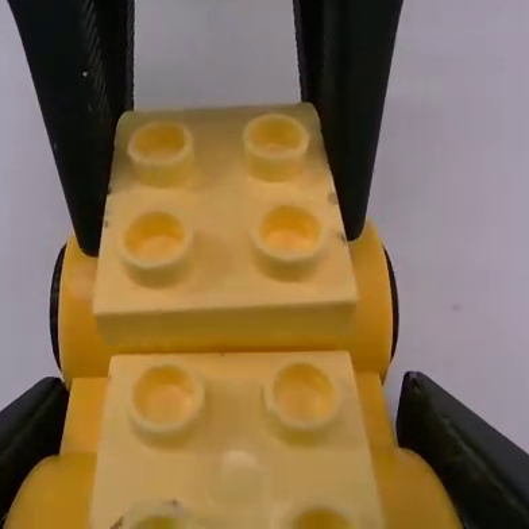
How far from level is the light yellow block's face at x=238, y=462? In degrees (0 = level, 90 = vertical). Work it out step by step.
Normal (right, down, forward): x=0.02, y=-0.57, z=-0.82
Up: x=0.06, y=-0.58, z=-0.81
Result: 2°
